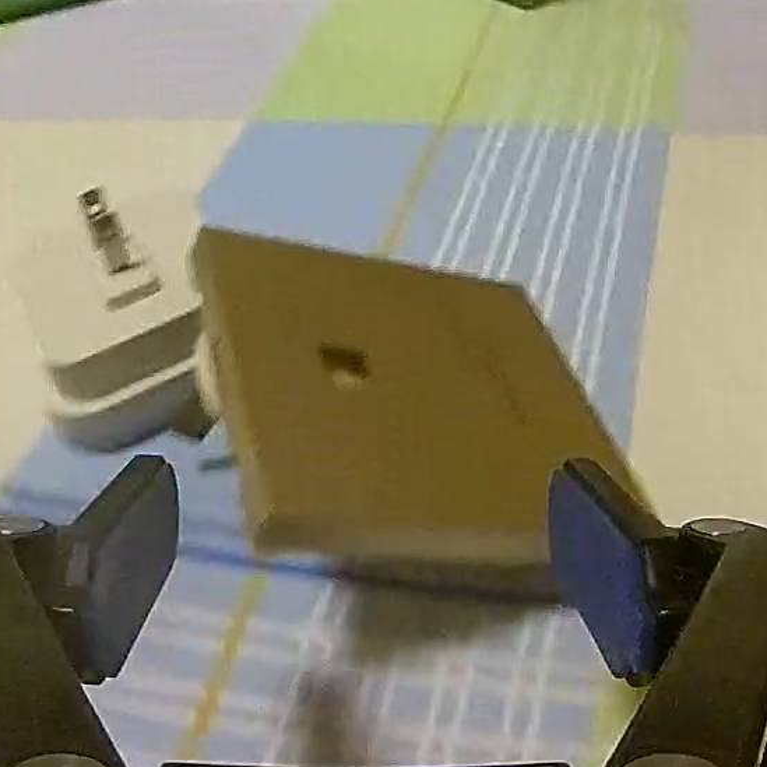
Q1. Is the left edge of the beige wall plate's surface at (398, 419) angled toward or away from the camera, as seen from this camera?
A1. Toward the camera

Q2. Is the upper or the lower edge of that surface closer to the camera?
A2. The lower edge

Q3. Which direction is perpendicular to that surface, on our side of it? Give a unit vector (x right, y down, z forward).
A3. [0.38, -0.71, -0.59]

